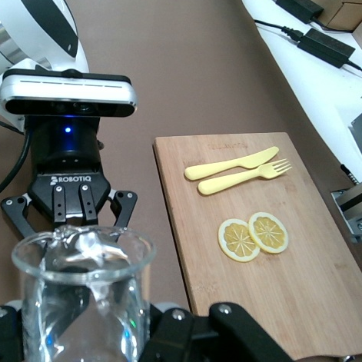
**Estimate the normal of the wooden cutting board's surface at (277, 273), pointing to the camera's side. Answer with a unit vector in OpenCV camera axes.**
[0.28, -0.49, -0.82]

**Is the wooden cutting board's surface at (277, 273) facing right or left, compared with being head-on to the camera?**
Right.

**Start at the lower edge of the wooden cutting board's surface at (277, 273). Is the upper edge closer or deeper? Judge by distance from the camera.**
Deeper.

